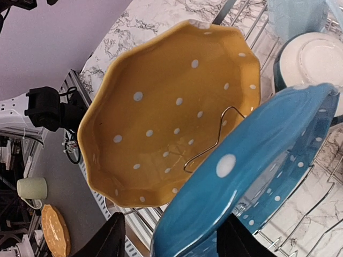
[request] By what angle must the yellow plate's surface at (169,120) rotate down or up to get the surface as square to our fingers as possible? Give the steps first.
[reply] Normal (right, down, forward): x=0.51, y=0.50, z=-0.70
Fingers: x=-0.03, y=-0.44, z=0.90
Result: Turn it up by 9°.
